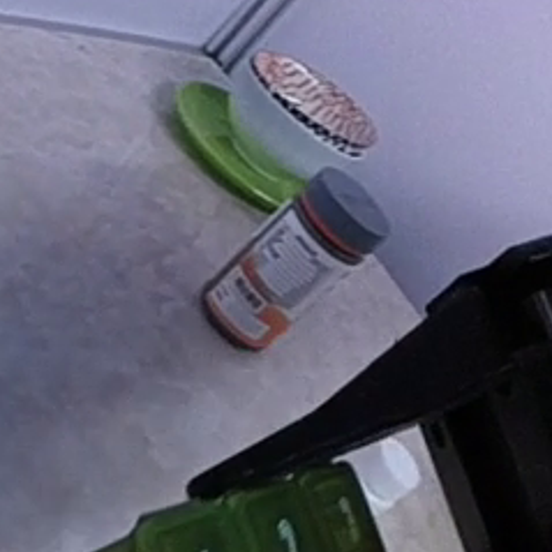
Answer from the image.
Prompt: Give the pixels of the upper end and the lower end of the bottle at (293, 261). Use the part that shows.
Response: (364, 189) and (222, 333)

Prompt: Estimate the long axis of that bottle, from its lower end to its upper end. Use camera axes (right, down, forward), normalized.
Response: x=0.64, y=-0.66, z=-0.40

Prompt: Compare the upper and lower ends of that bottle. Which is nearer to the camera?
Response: upper

